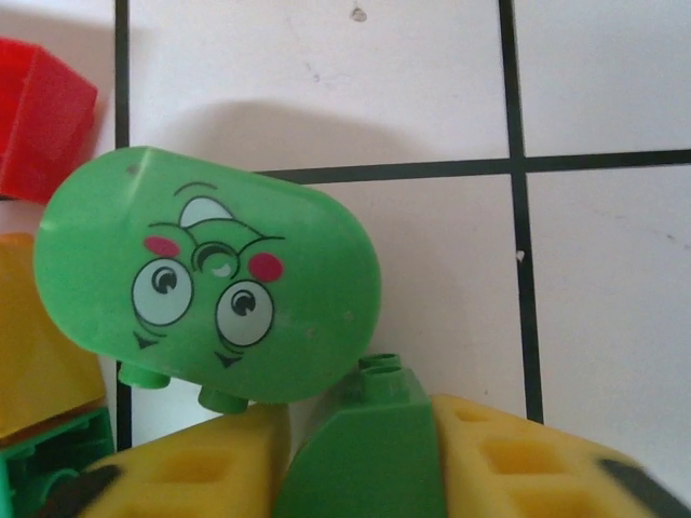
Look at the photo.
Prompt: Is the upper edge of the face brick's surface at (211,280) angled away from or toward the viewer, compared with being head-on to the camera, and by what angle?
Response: 0°

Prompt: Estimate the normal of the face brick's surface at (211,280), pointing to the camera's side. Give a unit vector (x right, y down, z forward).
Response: (-0.06, -0.05, -1.00)

